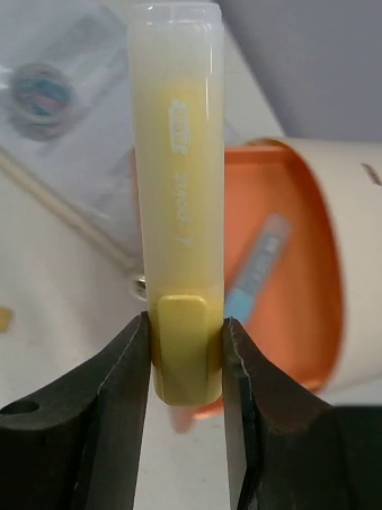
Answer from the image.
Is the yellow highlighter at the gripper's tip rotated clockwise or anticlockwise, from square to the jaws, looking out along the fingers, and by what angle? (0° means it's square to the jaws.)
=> anticlockwise by 2°
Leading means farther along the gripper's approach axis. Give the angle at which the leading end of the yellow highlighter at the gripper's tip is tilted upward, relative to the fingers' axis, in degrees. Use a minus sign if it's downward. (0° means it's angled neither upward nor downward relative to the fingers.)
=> 62
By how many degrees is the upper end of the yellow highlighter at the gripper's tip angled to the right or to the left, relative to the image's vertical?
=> left by 2°
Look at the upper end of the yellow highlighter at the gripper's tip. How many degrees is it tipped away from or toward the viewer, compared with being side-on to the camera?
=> toward by 18°
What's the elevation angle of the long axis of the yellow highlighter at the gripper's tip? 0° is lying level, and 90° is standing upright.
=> 27°
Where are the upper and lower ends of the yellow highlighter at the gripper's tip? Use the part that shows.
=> (171, 3) and (188, 406)
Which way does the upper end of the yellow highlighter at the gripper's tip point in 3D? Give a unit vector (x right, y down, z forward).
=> (-0.03, -0.94, -0.34)
